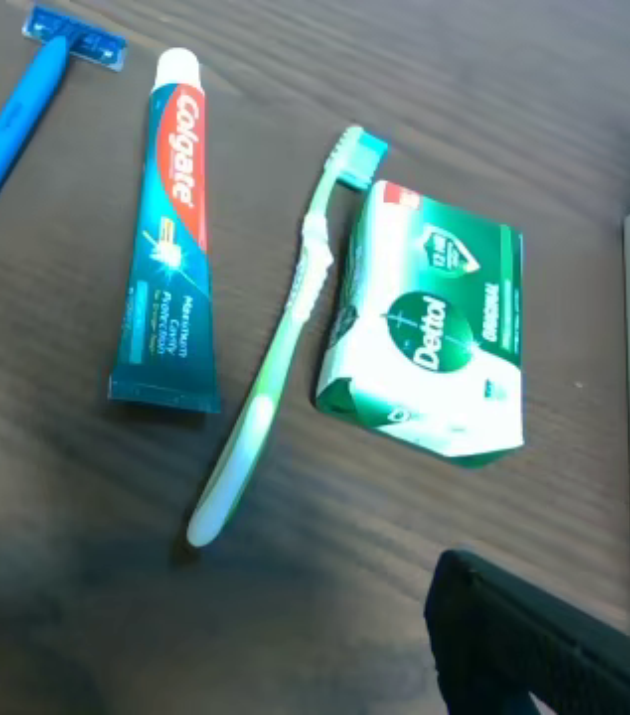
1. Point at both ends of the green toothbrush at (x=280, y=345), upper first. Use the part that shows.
(x=352, y=124) and (x=211, y=552)
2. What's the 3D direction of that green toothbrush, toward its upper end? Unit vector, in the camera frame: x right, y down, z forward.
(0.22, -0.78, 0.59)
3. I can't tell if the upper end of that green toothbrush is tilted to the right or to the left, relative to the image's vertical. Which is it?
right
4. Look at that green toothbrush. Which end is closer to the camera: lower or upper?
lower
